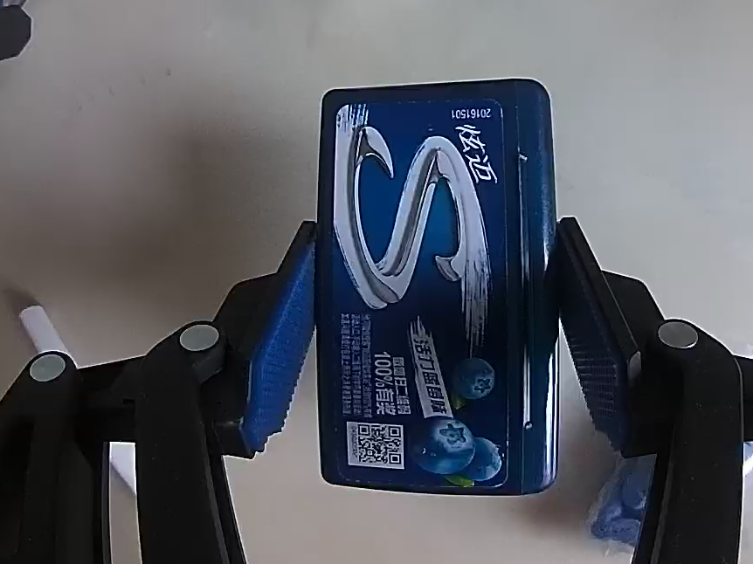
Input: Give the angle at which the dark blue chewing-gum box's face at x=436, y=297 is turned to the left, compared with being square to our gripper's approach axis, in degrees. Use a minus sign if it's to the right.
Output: 8
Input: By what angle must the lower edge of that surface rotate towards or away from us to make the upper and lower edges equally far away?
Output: turn it 2° towards us
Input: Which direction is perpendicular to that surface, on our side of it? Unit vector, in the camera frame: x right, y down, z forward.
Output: [-0.22, 0.01, -0.98]
